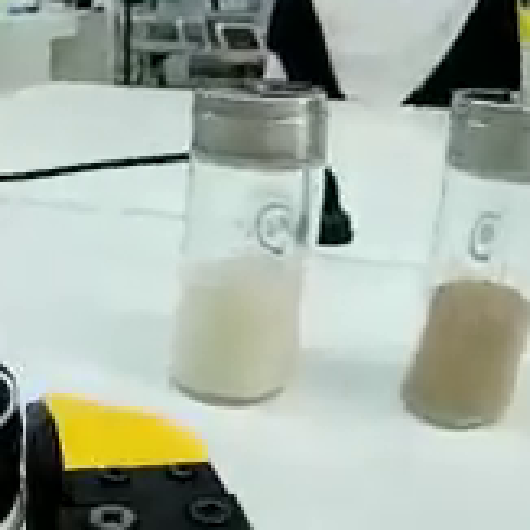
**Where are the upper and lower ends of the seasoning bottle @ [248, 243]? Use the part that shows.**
[261, 83] and [222, 402]

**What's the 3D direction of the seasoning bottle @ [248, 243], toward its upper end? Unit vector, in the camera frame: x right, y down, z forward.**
(0.11, -0.94, -0.33)

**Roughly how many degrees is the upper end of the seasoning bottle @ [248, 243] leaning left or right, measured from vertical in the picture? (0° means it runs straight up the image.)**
7° right

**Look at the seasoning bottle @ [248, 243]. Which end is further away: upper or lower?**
the lower end

